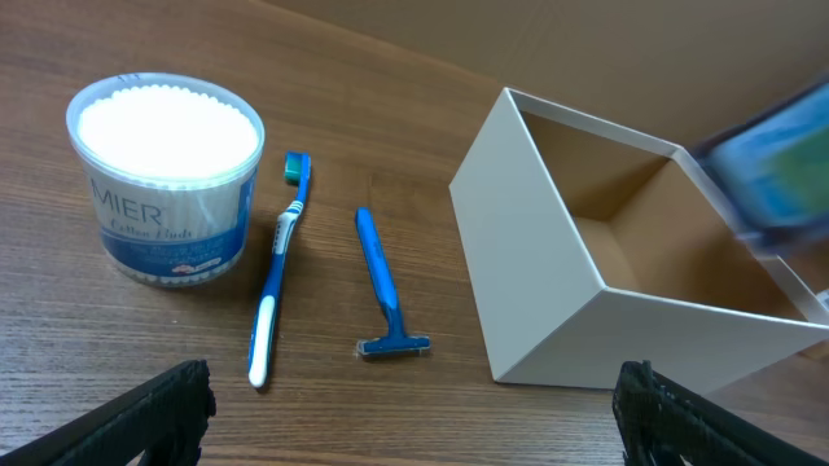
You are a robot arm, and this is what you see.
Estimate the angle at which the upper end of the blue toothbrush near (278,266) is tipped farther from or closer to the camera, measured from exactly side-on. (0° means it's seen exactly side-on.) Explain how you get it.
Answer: Ends: upper (306,153); lower (249,387)
Axis, lower to upper (right, down, forward): (-0.03, -0.72, 0.69)
Result: 41 degrees farther
